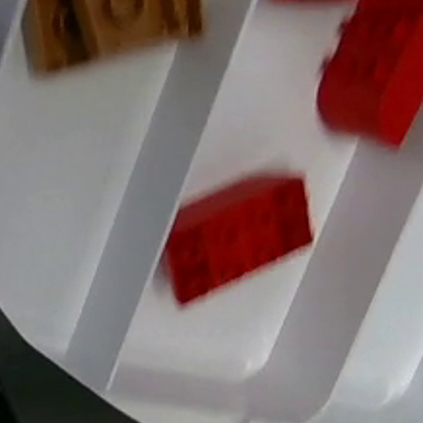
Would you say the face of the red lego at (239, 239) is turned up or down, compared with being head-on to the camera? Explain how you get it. Normal (right, down, forward): (0.56, 0.28, -0.78)
Result: Down
